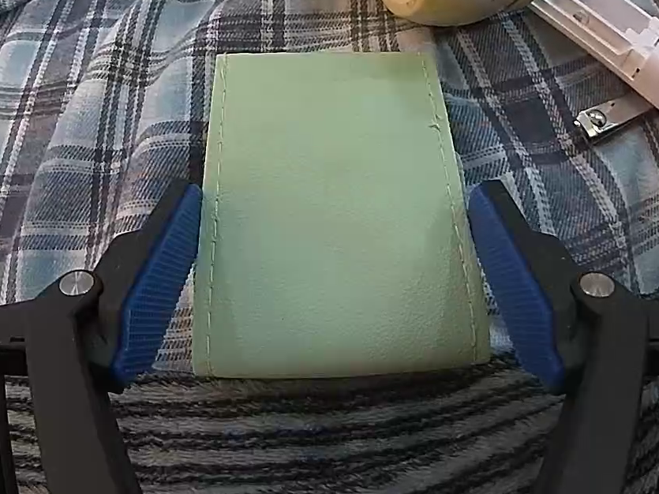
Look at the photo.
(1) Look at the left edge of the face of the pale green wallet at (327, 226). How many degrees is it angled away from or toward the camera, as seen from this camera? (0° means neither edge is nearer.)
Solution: toward by 2 degrees
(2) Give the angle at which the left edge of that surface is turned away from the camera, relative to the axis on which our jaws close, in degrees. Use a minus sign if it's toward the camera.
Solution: -2
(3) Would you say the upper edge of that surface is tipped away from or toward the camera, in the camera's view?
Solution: away
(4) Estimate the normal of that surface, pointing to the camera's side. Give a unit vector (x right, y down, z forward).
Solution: x=0.04, y=-0.32, z=-0.95
